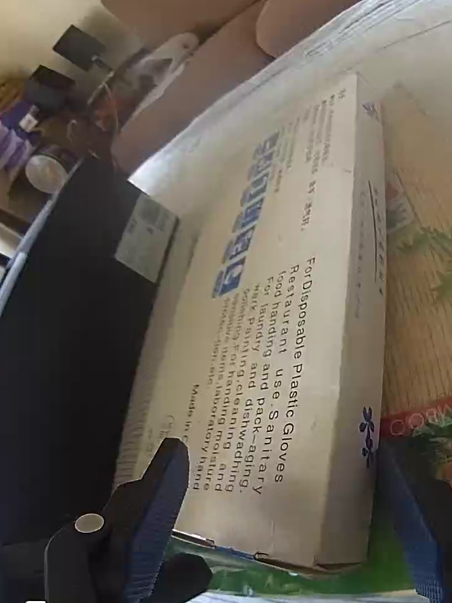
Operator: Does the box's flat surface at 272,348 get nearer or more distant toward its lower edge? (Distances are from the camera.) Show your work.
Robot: Normal (right, down, forward): (-0.75, -0.46, -0.48)
Result: Nearer.
